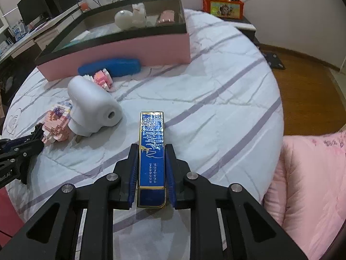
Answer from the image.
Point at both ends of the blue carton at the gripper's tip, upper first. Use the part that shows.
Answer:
(152, 111) and (151, 207)
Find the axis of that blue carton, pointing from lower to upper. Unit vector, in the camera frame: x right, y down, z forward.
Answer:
(-0.06, -0.88, 0.46)
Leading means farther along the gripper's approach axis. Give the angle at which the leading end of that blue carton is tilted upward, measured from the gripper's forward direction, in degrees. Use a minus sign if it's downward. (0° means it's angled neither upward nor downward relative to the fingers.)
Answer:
40
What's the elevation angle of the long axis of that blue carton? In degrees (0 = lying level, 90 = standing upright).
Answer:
0 degrees
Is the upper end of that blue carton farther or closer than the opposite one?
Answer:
Farther
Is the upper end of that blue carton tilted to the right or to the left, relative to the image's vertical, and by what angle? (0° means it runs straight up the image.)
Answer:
Right by 1 degree
